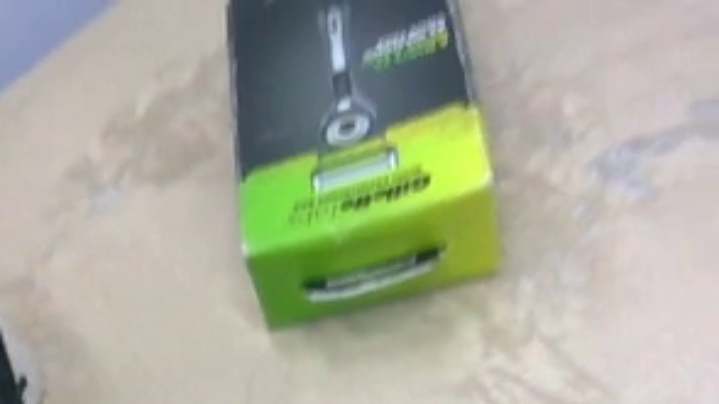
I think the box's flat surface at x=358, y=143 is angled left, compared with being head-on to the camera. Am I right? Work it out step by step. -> Normal (right, down, forward): (-0.18, -0.70, -0.69)
Result: yes
